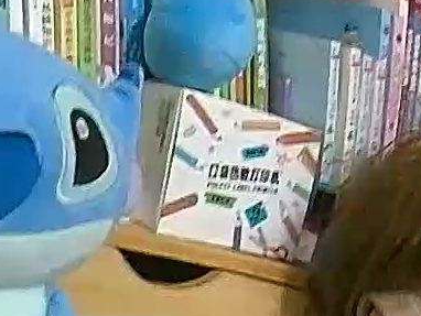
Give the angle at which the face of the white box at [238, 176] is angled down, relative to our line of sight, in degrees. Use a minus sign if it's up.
12
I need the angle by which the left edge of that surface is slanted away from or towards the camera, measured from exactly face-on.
Towards by 36 degrees.
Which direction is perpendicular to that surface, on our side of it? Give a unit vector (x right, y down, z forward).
(0.56, 0.14, -0.82)
